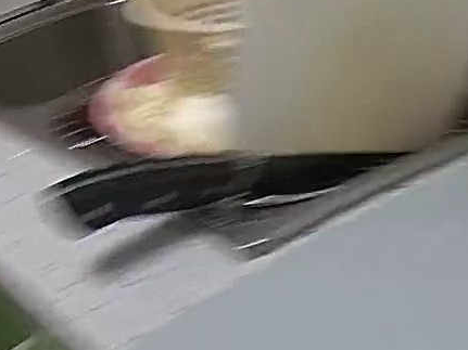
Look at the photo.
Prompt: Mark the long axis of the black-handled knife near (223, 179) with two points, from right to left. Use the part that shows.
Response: (393, 169) and (55, 206)

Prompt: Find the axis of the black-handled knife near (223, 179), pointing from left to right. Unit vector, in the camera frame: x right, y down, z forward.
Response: [0.75, -0.05, 0.66]

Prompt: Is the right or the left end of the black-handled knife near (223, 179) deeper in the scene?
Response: the right end

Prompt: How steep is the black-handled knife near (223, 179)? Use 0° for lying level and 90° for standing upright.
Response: 18°

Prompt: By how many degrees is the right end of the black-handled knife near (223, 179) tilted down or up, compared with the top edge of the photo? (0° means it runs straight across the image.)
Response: up by 6°

